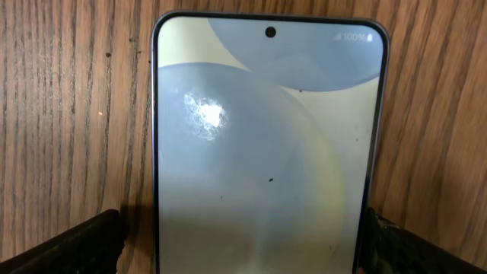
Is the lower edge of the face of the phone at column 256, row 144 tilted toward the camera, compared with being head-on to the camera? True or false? False
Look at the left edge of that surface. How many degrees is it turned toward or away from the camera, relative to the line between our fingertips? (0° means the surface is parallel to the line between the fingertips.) Away by 2°
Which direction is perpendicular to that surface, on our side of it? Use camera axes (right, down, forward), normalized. x=-0.04, y=0.19, z=-0.98
